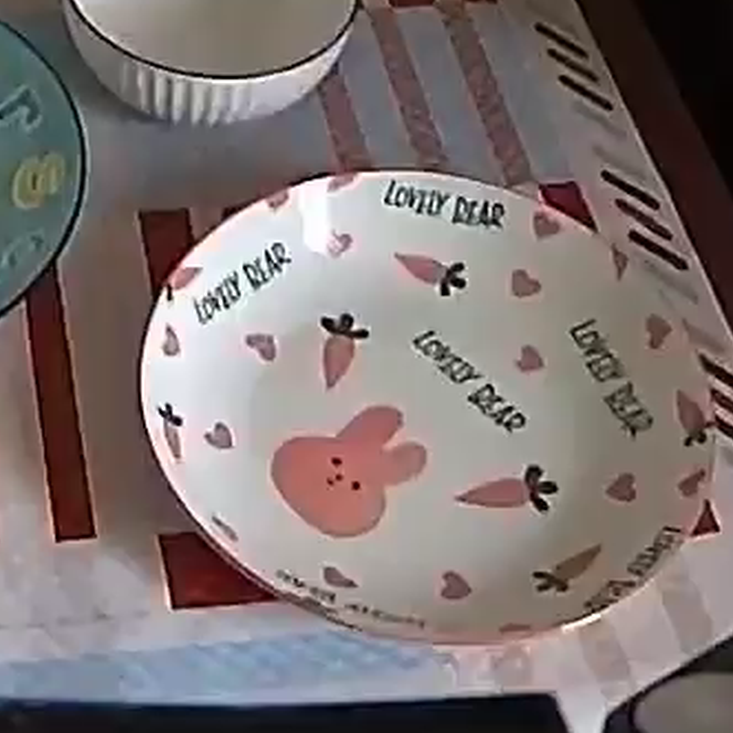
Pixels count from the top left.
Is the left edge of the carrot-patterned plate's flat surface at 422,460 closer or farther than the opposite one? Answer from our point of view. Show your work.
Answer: Normal (right, down, forward): [0.17, -0.56, -0.81]
Result: Closer
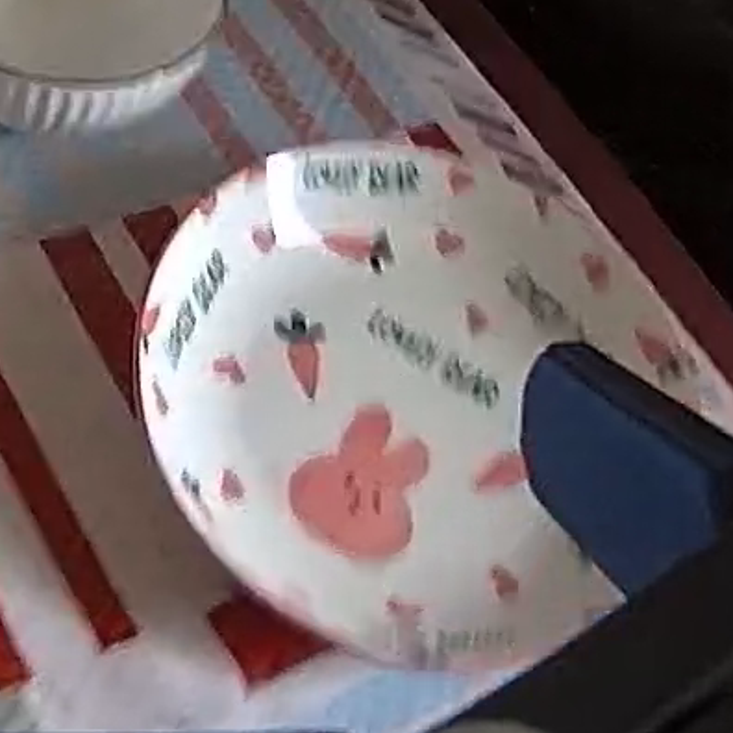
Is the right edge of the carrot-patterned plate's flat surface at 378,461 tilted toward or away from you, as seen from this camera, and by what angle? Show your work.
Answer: Normal (right, down, forward): [0.33, -0.54, -0.77]
Result: 23 degrees away from me
